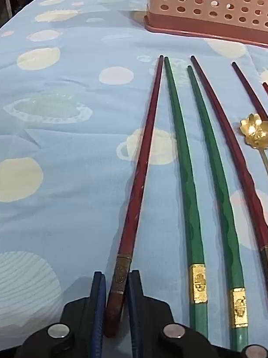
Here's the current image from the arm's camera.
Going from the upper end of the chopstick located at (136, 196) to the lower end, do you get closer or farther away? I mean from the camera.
closer
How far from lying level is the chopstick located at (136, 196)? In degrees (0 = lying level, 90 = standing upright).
0°
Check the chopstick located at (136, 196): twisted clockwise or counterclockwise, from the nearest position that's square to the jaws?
clockwise
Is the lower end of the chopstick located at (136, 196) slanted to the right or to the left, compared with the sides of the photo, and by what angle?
11° to the left
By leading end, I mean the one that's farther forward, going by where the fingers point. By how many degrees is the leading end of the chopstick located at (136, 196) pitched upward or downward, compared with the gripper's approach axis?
46° upward
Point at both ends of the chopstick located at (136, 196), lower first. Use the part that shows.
(107, 336) and (161, 55)
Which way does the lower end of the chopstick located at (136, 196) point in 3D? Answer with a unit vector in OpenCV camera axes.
[-0.16, 0.79, -0.59]
